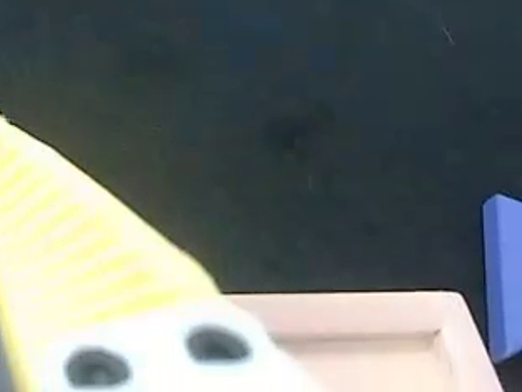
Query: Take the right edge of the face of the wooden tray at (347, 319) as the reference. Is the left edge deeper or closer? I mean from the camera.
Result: Closer.
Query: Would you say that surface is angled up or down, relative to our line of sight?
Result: Up.
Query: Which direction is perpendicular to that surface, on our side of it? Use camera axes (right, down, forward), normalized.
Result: (0.38, -0.26, -0.89)
